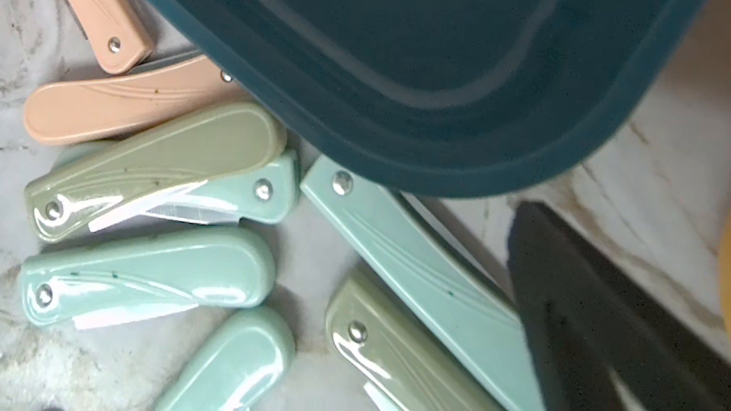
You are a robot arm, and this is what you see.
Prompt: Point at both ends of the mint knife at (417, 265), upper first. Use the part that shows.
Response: (315, 161) and (548, 400)

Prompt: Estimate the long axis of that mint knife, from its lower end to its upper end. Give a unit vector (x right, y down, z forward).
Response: x=-0.75, y=-0.66, z=-0.03

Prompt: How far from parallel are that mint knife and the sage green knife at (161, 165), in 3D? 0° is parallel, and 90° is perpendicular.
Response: 59°.

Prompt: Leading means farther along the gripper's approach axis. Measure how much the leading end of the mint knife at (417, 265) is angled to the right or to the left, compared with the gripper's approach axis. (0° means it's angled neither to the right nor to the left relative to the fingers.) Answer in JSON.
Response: {"direction": "left", "degrees": 50}

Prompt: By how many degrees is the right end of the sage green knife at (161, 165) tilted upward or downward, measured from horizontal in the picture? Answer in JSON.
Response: {"direction": "up", "degrees": 20}

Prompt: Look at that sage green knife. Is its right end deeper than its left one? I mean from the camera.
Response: No.

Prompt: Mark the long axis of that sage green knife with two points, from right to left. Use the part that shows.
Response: (281, 120) and (27, 214)

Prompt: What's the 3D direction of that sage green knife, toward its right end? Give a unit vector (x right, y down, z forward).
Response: x=0.94, y=-0.30, z=-0.17

